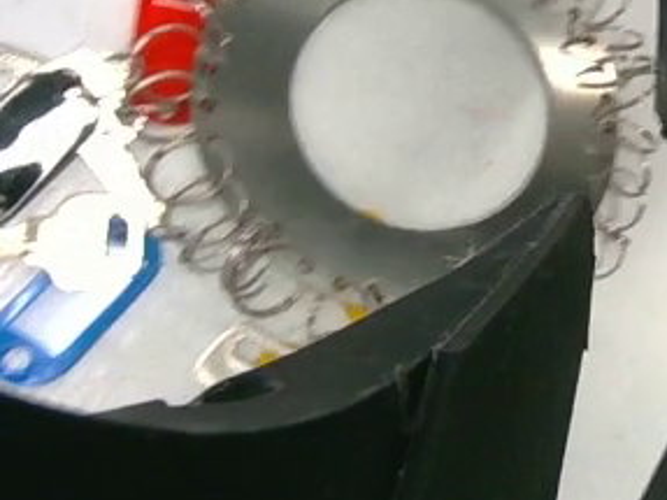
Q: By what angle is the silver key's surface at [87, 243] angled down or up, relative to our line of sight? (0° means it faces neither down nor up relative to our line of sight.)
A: up by 6 degrees
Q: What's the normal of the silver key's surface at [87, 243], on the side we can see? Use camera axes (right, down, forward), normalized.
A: (0.14, -0.10, -0.99)
